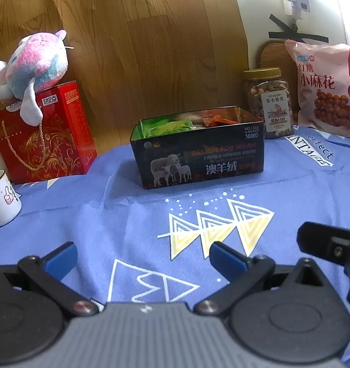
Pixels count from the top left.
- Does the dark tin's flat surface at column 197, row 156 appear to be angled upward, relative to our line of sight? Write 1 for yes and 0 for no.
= 0
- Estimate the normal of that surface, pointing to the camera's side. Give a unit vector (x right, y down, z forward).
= [0.05, 0.51, -0.86]
